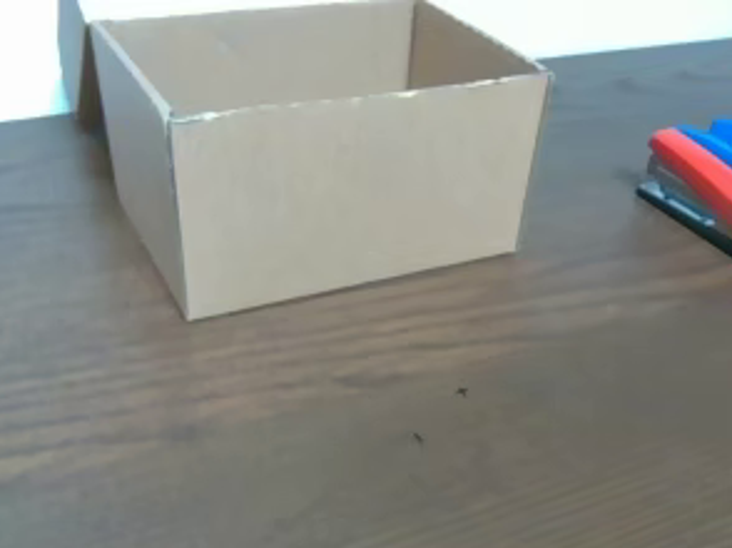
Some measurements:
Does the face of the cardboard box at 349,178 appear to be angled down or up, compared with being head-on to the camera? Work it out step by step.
Normal (right, down, forward): [0.44, 0.53, -0.73]
Result: down
